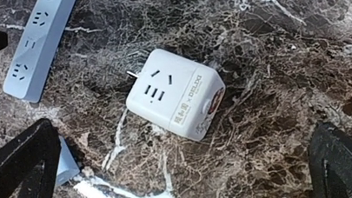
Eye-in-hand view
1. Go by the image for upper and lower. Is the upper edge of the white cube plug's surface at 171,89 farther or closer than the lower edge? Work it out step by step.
Normal (right, down, forward): [-0.30, -0.23, -0.92]
Result: farther
